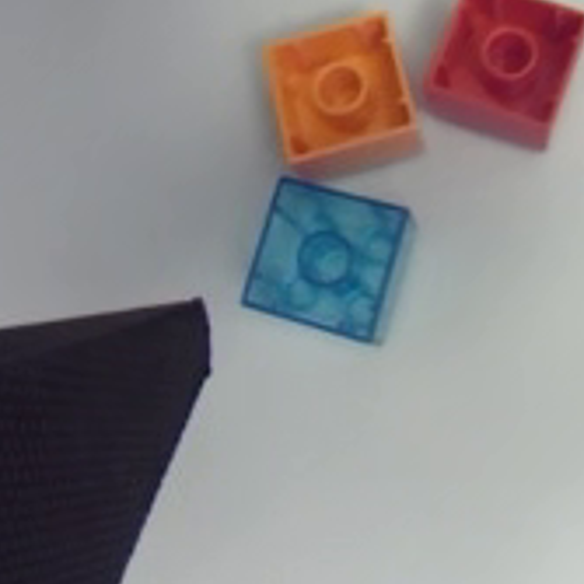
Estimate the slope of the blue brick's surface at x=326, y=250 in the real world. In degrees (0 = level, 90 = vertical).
4°

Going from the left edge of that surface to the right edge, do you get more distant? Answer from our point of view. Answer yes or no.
no

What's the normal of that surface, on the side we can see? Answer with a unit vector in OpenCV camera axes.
x=-0.23, y=-0.05, z=-0.97

